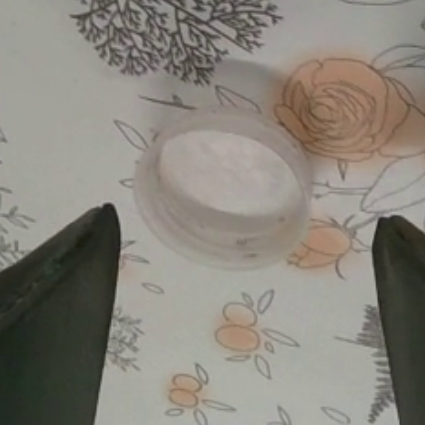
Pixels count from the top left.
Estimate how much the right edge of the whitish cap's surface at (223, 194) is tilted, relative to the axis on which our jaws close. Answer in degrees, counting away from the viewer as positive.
-11

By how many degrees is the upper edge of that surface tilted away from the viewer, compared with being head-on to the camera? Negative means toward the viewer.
-39

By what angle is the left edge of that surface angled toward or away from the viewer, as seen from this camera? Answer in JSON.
{"direction": "away", "degrees": 17}

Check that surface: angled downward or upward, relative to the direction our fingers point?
up

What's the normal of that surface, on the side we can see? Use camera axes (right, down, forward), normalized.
(-0.24, 0.63, -0.74)

